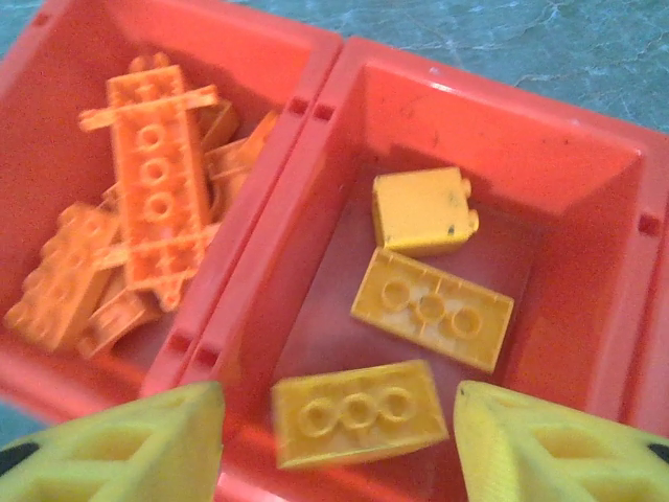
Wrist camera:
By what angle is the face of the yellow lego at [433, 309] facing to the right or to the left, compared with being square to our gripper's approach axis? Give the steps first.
Normal (right, down, forward): [-0.05, -0.21, -0.98]
Fingers: [0.01, -0.44, 0.90]
Result: 3 degrees left
